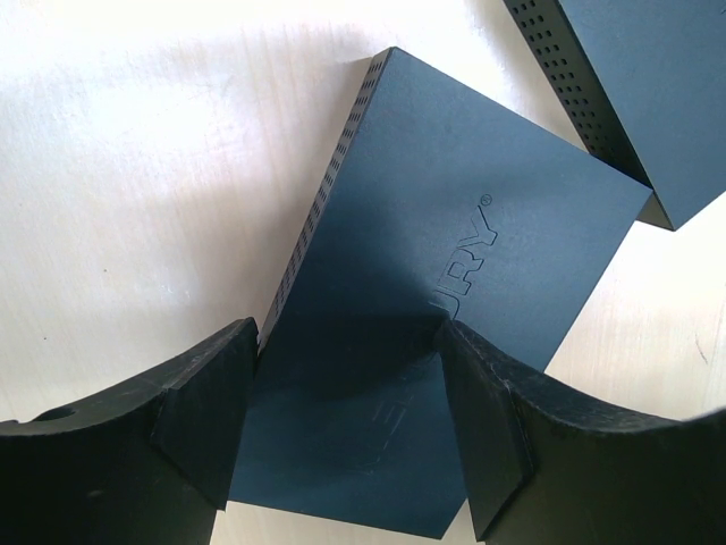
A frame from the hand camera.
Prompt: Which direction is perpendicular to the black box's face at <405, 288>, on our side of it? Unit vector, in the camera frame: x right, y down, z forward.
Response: [0.17, 0.33, -0.93]

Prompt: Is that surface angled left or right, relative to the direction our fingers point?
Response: right

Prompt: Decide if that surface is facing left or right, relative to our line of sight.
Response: right

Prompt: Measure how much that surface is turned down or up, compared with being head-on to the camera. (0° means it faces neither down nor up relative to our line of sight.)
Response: down by 22°

